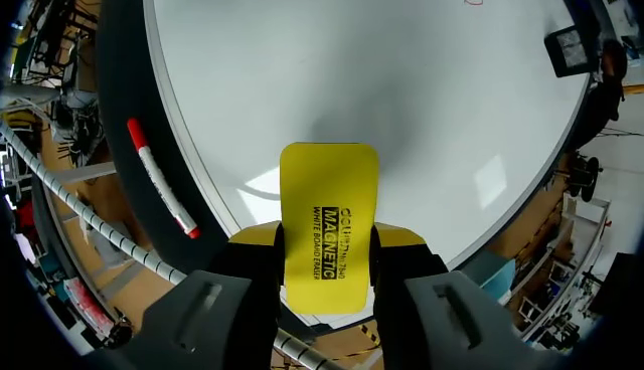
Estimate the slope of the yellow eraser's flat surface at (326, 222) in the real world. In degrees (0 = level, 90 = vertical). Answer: 6°
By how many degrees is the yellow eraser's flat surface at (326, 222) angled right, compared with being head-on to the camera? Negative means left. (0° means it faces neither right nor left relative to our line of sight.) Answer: 0
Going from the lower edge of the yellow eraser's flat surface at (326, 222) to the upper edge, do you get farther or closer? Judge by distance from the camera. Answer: closer
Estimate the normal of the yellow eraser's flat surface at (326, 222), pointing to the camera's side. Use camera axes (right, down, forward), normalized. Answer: [-0.02, 0.16, -0.99]
